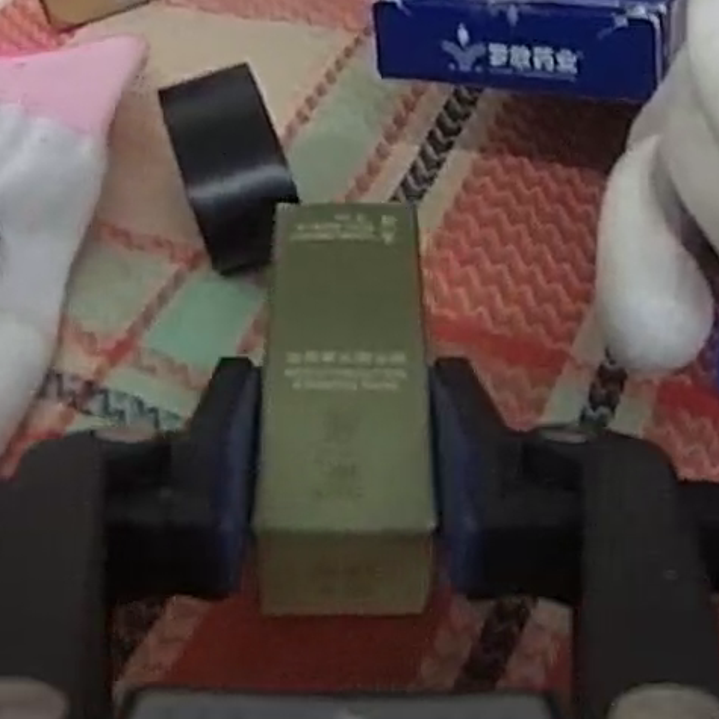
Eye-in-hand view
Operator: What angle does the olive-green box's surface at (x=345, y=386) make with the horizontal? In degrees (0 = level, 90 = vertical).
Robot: 5°.
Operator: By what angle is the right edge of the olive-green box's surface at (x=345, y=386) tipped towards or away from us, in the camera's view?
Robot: Towards us by 4°.
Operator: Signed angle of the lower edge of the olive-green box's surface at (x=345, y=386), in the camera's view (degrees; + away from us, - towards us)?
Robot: -43
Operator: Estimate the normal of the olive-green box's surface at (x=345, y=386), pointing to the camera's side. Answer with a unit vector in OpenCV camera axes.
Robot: [-0.04, -0.70, -0.72]
